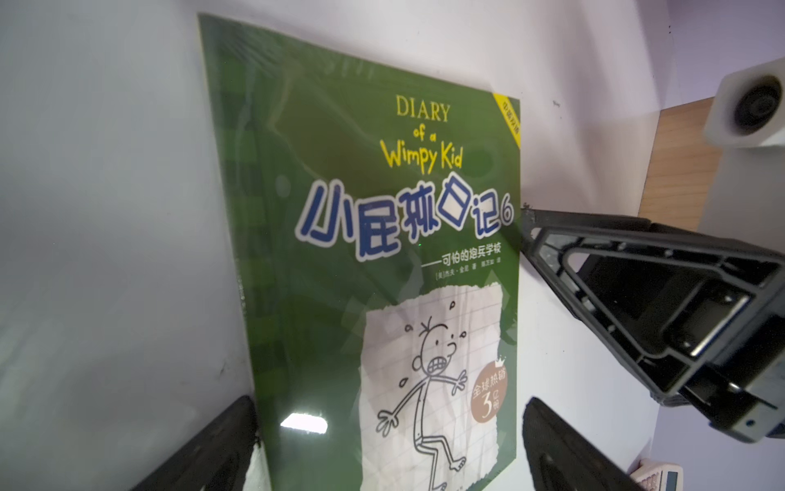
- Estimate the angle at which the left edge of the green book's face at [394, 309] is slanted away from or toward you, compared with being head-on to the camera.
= Toward by 38°.
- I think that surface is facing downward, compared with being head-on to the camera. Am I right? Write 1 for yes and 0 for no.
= 1
